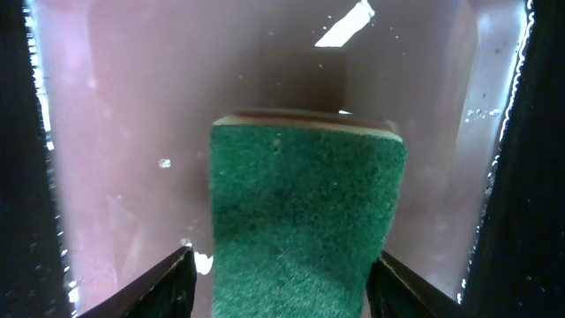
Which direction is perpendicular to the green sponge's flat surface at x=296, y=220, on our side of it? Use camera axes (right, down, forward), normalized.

(-0.04, 0.27, -0.96)

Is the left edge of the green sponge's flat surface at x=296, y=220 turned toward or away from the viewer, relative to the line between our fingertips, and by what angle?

away from the viewer by 2°

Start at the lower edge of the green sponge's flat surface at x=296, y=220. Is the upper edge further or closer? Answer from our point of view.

closer

